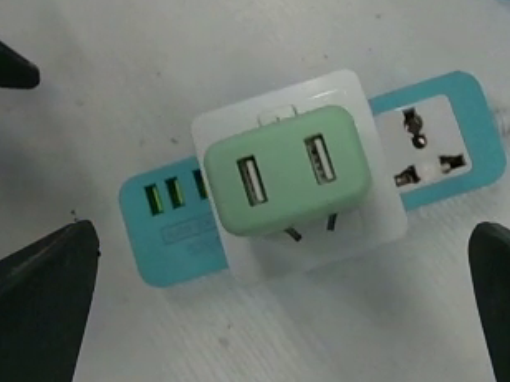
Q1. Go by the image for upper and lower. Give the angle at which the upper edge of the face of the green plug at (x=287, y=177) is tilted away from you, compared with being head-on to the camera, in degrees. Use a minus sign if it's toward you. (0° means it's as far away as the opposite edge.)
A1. 3

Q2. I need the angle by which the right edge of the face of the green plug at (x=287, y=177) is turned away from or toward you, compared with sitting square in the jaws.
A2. 2° toward me.

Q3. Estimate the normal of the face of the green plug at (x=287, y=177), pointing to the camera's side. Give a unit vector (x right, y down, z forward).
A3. (-0.09, -0.04, -1.00)

